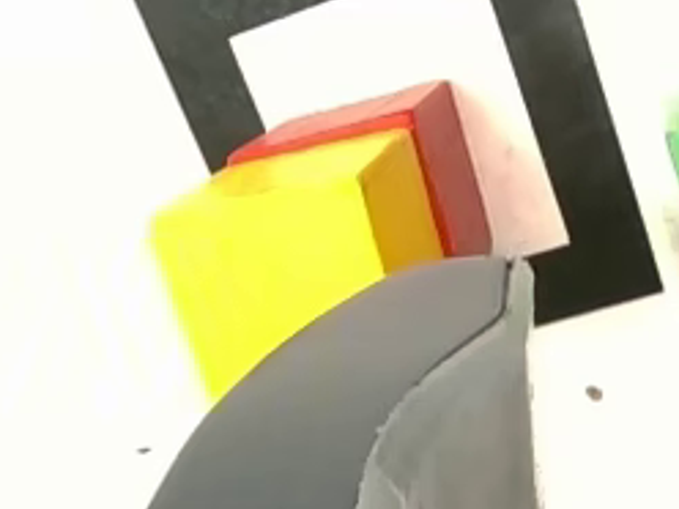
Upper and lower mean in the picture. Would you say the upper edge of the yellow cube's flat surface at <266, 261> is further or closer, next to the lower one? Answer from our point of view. closer
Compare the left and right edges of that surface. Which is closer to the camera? the right edge
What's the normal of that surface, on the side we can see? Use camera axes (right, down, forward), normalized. (-0.28, 0.28, -0.92)
